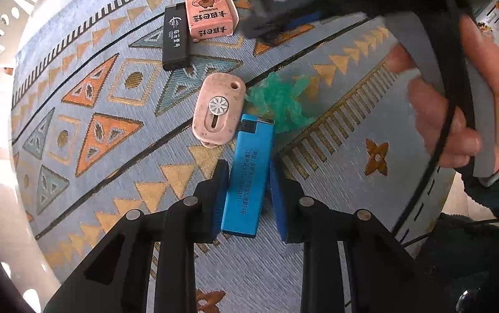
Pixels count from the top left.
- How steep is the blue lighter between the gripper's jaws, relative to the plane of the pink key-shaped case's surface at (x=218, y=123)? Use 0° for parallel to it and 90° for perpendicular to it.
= 7 deg
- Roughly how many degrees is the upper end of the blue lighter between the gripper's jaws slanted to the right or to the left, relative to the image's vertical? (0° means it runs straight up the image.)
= right by 10 deg
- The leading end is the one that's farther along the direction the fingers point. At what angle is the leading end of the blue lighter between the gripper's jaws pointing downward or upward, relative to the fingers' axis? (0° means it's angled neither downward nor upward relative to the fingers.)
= up by 50 deg
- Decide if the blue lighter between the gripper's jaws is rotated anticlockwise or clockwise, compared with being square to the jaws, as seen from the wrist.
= clockwise
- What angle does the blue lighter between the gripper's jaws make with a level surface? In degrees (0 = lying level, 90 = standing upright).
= 5 deg
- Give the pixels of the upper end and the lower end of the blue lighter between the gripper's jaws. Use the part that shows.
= (x=259, y=116) and (x=238, y=236)
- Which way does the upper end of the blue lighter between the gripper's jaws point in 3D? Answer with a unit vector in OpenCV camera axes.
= (0.17, -0.96, 0.23)
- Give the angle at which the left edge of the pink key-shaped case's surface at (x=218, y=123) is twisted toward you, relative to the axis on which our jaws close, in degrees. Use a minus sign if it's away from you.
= 5
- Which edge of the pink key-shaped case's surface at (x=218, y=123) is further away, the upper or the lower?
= upper
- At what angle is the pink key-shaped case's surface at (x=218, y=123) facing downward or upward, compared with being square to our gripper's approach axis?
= up by 32 deg
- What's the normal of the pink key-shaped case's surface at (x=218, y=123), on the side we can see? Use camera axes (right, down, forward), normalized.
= (0.11, -0.09, -0.99)
